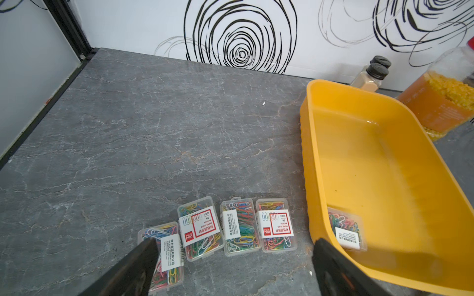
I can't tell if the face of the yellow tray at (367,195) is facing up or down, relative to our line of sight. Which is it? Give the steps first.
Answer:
Normal (right, down, forward): (0.15, -0.54, -0.83)
Result: up
